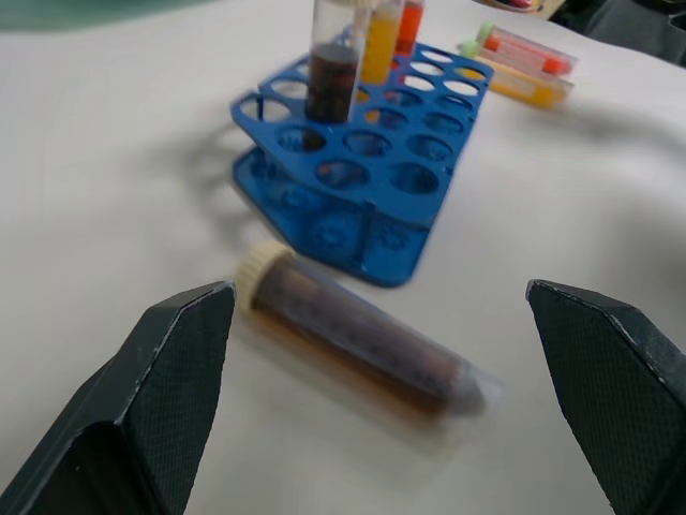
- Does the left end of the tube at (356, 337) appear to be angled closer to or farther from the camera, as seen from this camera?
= farther from the camera
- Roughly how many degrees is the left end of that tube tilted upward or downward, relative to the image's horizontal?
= 31 deg upward
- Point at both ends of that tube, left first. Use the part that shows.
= (240, 266) and (481, 413)
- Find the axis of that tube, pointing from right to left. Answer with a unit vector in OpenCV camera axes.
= x=-0.84, y=-0.47, z=0.28
